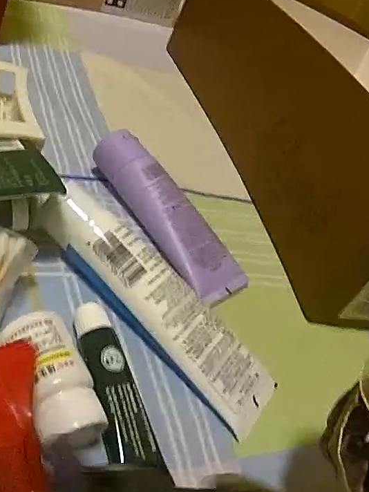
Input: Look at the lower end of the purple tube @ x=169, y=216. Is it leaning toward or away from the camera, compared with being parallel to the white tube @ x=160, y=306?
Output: Toward the camera
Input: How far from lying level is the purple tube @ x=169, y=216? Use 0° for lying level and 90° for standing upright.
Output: 10 degrees
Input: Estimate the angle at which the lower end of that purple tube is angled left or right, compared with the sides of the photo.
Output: Right by 36 degrees
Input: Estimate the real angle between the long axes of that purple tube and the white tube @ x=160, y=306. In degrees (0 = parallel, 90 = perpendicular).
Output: 14 degrees
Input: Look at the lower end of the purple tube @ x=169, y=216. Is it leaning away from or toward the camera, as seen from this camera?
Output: Toward the camera
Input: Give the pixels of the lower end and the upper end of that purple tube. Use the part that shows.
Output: x=226, y=300 and x=107, y=135
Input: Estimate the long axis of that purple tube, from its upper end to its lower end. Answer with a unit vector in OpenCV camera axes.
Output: [0.57, 0.80, -0.18]
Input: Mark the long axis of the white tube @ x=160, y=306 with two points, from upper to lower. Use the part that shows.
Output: x=50, y=198 and x=263, y=419
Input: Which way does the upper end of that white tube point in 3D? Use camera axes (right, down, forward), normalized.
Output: [-0.71, -0.70, 0.02]
